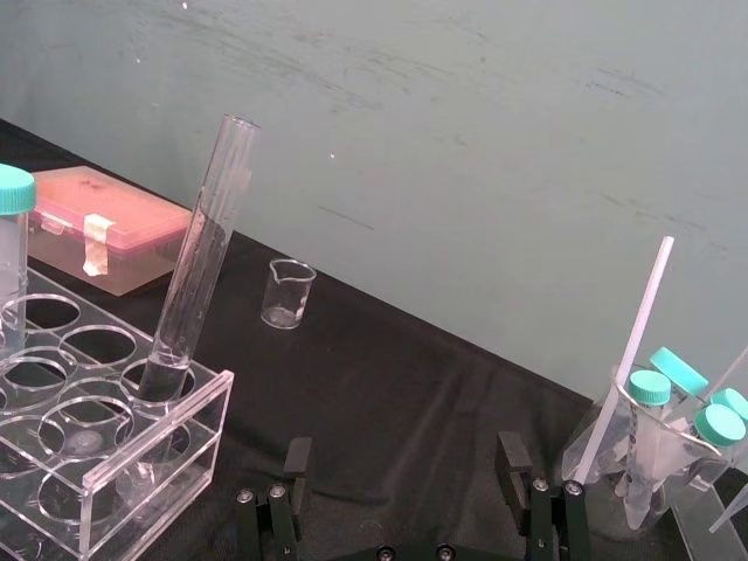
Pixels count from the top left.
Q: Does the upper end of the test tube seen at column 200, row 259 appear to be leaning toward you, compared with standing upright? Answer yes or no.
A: No
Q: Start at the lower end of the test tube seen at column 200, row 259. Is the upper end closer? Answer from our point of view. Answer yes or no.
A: Yes
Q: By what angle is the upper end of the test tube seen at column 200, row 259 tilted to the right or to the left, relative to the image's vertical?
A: 18° to the right
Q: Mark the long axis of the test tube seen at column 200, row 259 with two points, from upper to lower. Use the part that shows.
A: column 245, row 120 and column 154, row 402
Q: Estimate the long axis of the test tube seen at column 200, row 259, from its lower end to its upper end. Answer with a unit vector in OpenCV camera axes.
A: x=0.36, y=-0.92, z=-0.16
